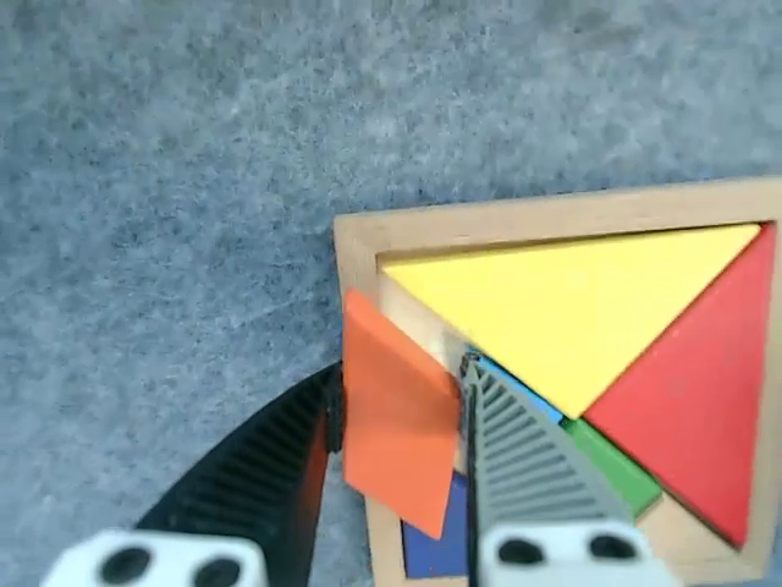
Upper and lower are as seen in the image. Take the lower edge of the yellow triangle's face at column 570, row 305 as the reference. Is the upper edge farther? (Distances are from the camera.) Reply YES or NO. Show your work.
Normal (right, down, forward): x=0.01, y=0.24, z=-0.97
Result: NO

